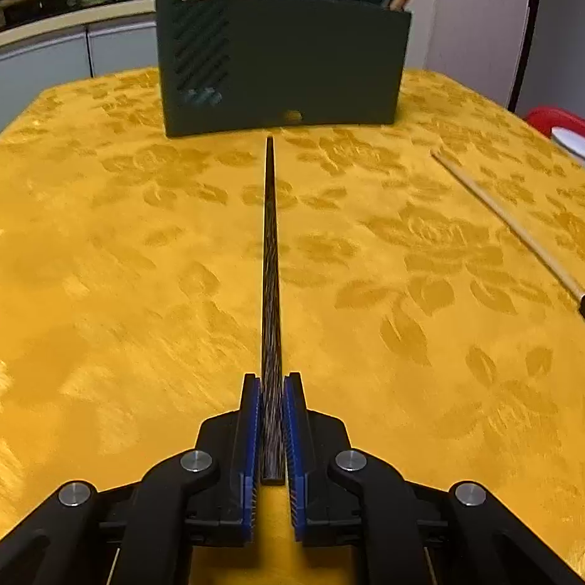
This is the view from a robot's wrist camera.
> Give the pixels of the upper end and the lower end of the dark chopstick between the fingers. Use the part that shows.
269,136 and 271,485
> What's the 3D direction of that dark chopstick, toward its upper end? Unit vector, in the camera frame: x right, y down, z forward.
(-0.04, -0.71, 0.71)
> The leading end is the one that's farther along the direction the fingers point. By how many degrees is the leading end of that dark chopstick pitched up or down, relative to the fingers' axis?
29 deg up
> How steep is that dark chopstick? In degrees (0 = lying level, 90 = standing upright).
1 deg
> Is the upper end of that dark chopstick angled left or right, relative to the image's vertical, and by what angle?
0 deg
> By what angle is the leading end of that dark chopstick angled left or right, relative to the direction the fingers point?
1 deg right
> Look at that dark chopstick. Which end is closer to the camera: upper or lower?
the lower end
